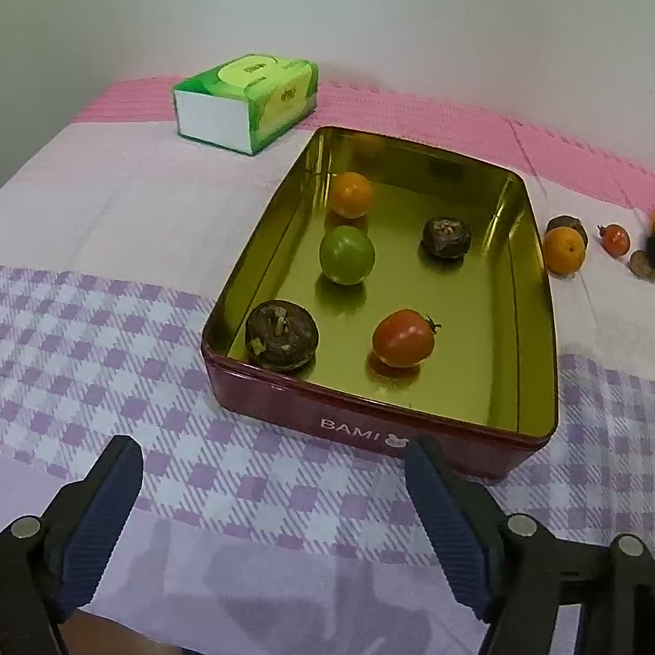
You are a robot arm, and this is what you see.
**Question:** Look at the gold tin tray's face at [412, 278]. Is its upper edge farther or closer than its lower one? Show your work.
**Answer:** Normal (right, down, forward): [0.10, -0.59, -0.80]
Result: farther

